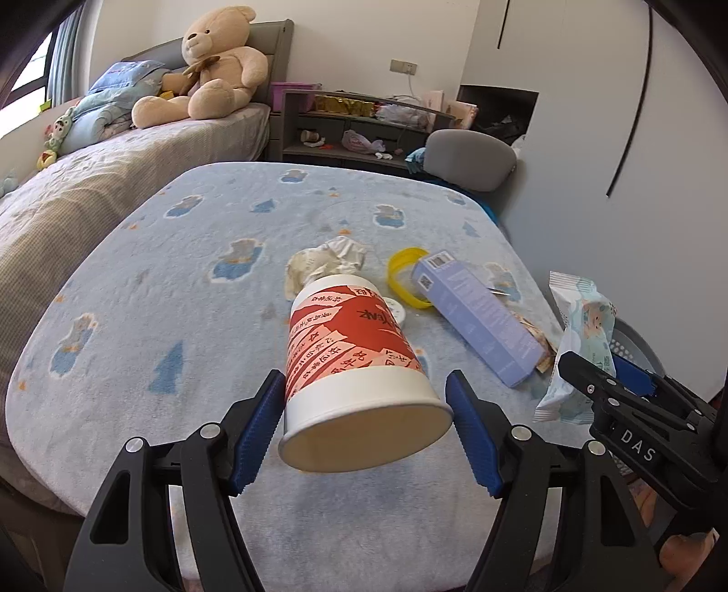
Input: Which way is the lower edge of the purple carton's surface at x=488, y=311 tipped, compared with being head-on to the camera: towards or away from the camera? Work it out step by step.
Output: Normal (right, down, forward): [0.20, -0.62, -0.76]
Result: Towards
